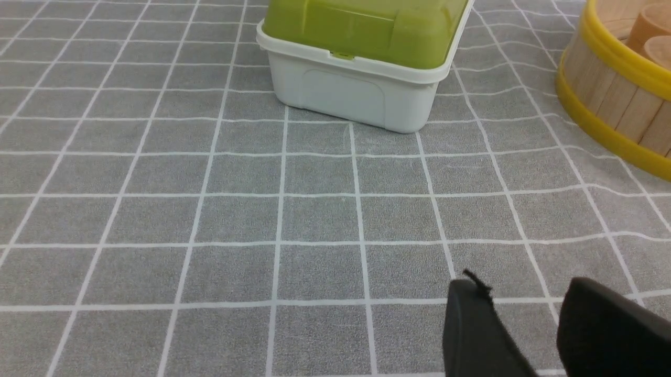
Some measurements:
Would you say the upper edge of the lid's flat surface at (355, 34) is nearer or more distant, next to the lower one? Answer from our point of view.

Nearer

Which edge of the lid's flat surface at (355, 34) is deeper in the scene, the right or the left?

Left

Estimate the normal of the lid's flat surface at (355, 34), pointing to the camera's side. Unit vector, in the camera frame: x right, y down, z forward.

(-0.29, 0.50, -0.82)

